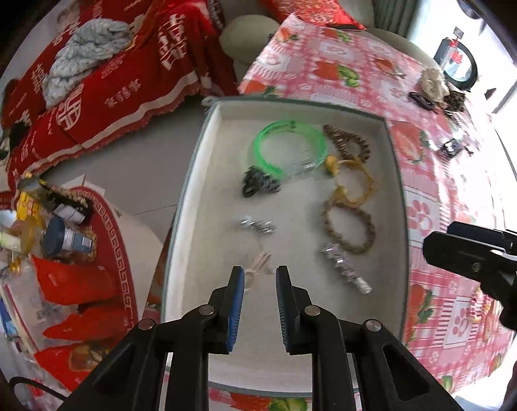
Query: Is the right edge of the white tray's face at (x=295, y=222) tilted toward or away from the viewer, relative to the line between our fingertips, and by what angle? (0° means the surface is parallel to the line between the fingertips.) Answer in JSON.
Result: {"direction": "toward", "degrees": 5}
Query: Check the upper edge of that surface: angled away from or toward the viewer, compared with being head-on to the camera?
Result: away
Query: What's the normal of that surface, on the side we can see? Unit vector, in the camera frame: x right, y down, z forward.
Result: (-0.08, -0.34, -0.94)
